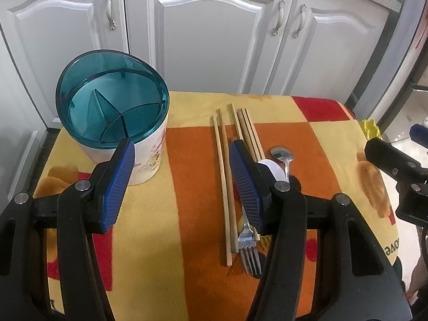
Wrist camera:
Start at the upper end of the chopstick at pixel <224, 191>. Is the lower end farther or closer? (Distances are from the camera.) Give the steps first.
Ends: lower <230, 266>; upper <215, 115>
Axis, upper to lower (right, down, forward): [0.09, 0.87, -0.48]
Result: Closer

